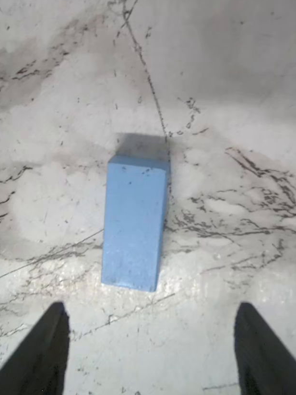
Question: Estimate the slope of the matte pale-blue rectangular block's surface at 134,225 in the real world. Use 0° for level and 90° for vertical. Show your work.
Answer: Normal (right, down, forward): x=-0.17, y=0.34, z=-0.93
Up: x=-0.15, y=0.34, z=-0.93
Result: 1°

